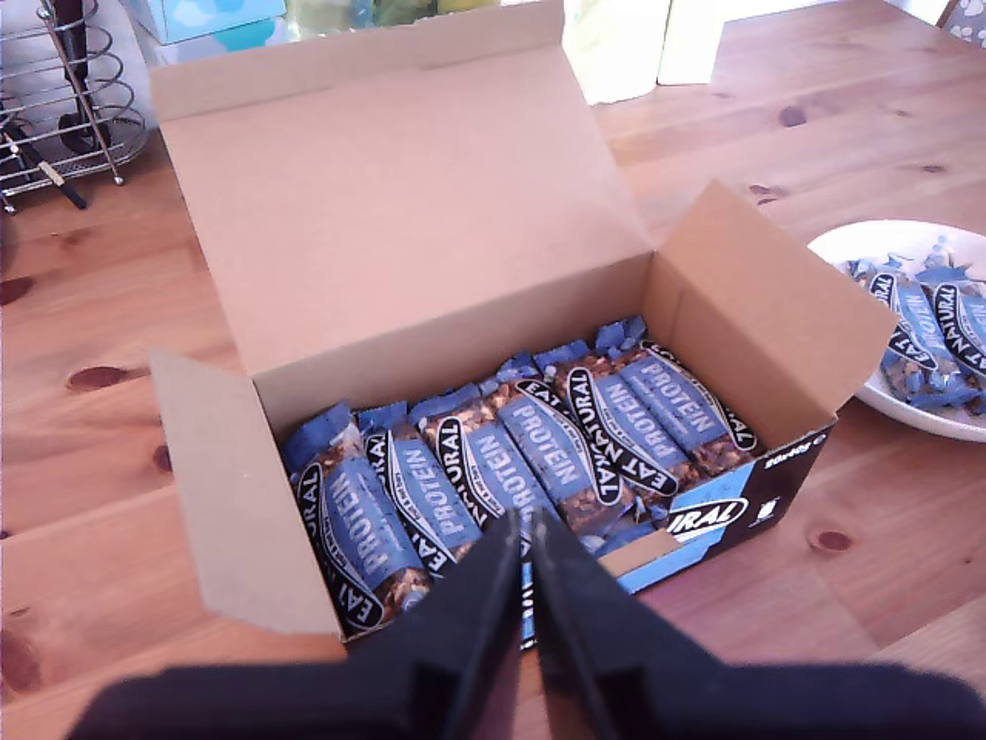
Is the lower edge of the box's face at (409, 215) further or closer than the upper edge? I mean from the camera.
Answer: closer
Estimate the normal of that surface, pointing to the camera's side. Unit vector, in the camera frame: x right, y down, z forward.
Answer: x=0.21, y=-0.25, z=-0.94
